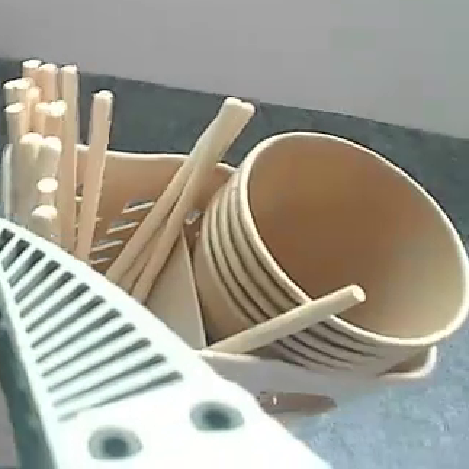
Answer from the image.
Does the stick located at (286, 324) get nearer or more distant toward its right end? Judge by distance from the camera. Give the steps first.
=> Ends: right (363, 291); left (213, 355)
Axis, left to right (right, down, forward): (0.78, -0.46, -0.43)
Result: Nearer
